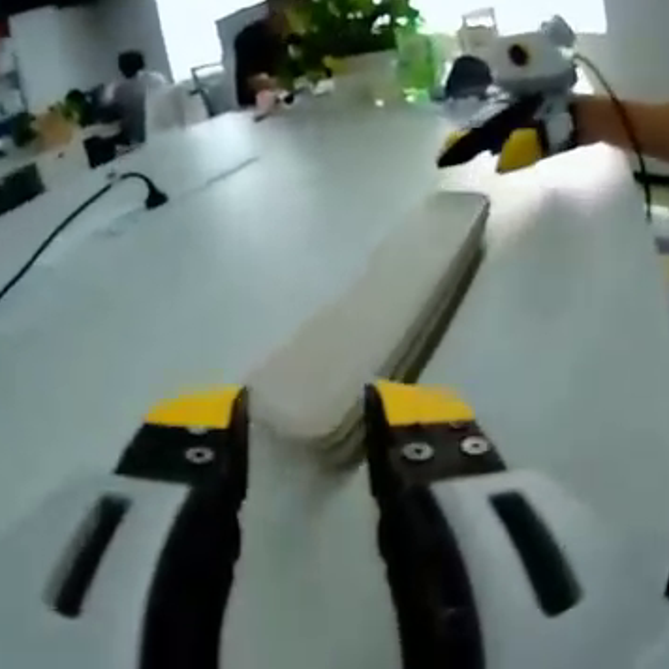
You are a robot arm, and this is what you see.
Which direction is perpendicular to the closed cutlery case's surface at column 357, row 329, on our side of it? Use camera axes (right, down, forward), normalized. (-0.15, -0.73, -0.66)
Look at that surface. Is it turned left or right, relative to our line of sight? Left.
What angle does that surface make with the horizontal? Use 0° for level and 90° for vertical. 0°.
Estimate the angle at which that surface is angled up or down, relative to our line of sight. 48° up.
